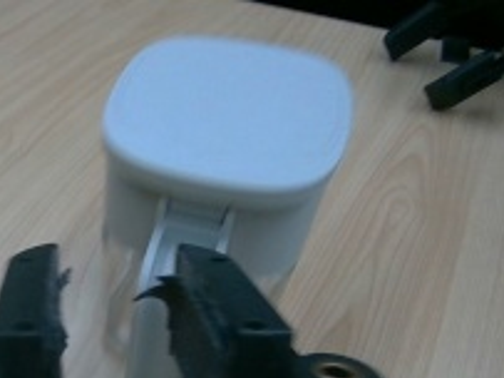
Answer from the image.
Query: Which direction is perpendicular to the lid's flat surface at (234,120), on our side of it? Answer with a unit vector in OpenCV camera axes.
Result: [0.19, -0.78, -0.60]
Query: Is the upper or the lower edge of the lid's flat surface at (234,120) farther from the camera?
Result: The upper edge.
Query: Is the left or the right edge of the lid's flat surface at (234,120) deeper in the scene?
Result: The right edge.
